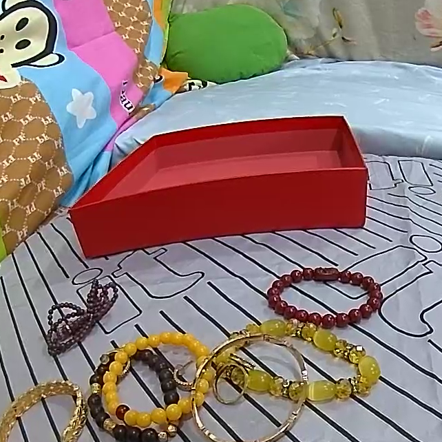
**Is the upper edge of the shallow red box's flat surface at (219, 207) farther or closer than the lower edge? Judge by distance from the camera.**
Closer.

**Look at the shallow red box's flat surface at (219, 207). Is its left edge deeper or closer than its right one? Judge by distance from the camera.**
Deeper.

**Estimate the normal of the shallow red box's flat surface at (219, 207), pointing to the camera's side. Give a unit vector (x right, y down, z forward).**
[-0.17, 0.46, -0.87]

